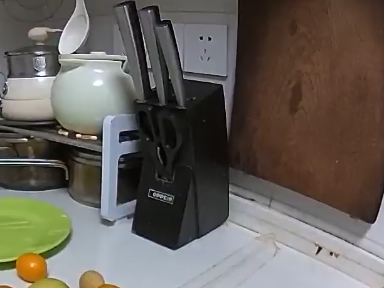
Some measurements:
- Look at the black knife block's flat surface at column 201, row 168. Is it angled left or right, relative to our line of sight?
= Right.
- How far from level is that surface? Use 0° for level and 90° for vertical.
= 89 deg.
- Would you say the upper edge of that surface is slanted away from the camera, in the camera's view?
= No.
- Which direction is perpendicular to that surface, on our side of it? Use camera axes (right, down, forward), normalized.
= (0.86, 0.19, -0.48)
